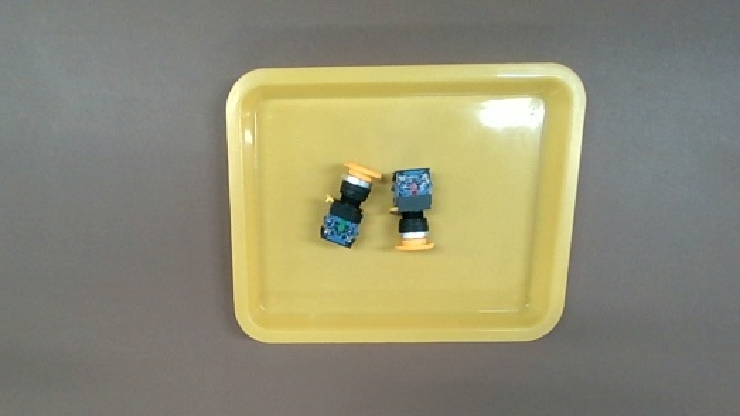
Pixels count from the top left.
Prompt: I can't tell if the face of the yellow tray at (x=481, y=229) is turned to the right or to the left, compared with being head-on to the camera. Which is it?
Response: right

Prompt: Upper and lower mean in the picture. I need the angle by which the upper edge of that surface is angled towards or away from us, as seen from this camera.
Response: towards by 6 degrees

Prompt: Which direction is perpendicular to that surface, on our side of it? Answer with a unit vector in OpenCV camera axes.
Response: (0.10, 0.06, -0.99)

